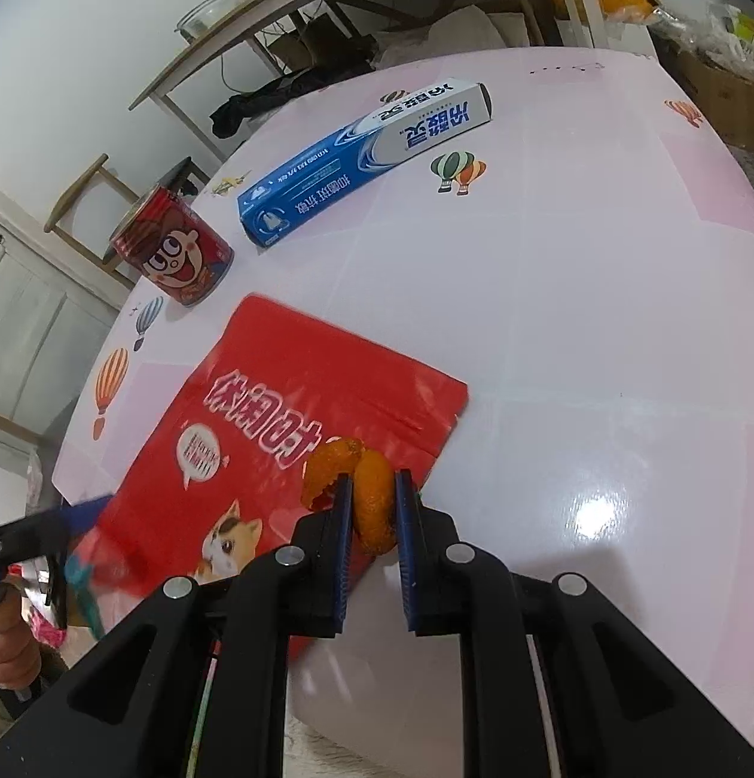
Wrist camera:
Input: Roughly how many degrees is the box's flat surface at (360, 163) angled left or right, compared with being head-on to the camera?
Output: right by 17 deg
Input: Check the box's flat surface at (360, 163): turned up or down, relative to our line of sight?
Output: down
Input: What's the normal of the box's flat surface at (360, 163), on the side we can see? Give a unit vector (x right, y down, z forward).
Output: (0.31, 0.75, -0.59)
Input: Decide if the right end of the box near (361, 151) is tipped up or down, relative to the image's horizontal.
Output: up
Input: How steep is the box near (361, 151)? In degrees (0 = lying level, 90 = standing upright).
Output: 0 deg
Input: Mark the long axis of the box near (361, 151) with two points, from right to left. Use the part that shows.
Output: (488, 92) and (244, 229)
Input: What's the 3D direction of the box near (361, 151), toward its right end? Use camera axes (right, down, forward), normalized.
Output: (0.85, -0.50, -0.18)
